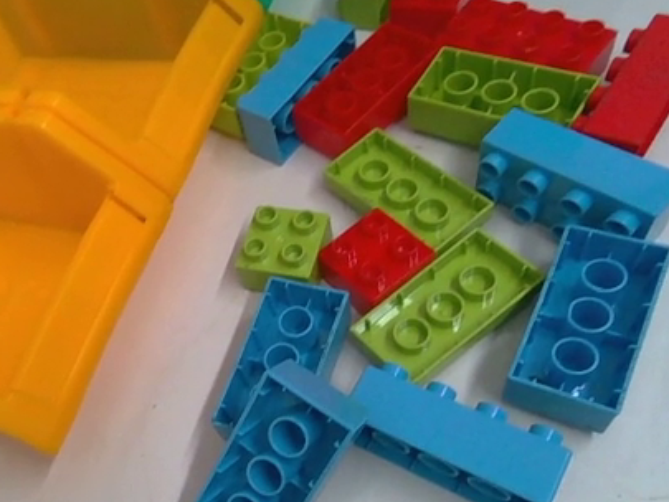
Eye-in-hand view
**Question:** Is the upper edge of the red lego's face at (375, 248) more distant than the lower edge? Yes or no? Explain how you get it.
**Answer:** Normal (right, down, forward): x=-0.12, y=-0.55, z=-0.82
Result: yes

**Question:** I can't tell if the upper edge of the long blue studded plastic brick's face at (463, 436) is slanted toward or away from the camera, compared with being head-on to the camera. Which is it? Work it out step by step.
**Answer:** Normal (right, down, forward): x=-0.13, y=-0.53, z=-0.84
Result: away from the camera

